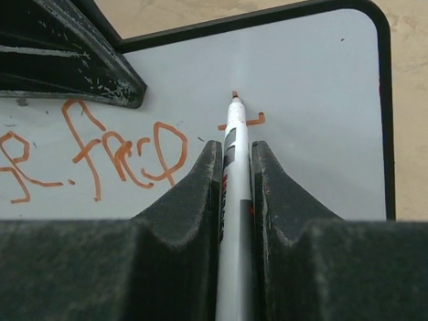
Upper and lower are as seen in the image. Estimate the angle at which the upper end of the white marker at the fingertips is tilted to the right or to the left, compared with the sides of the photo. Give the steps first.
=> Ends: upper (236, 91); lower (237, 320)
Result: 0 deg.
